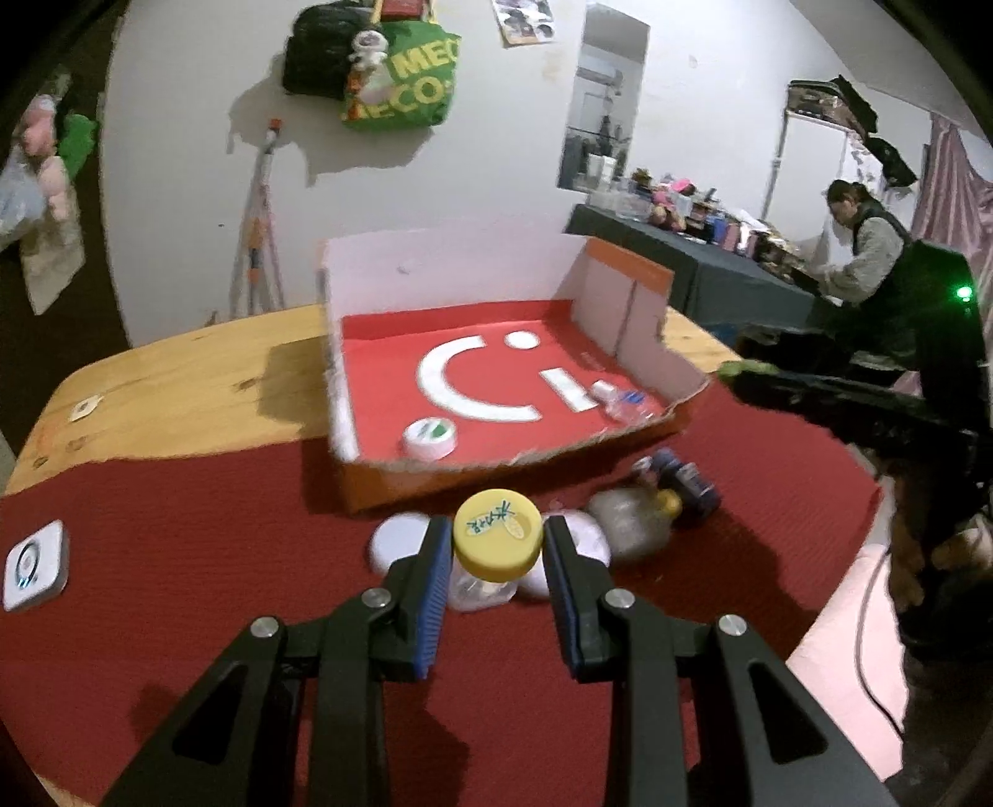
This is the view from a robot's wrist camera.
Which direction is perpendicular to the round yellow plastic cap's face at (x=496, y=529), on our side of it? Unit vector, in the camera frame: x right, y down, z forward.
x=0.03, y=-0.65, z=-0.76

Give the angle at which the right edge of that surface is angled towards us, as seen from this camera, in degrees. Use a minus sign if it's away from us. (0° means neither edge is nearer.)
-2

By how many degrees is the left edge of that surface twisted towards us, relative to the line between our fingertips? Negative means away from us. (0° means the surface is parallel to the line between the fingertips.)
1

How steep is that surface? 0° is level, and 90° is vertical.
13°

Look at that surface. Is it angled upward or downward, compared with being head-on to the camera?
Upward

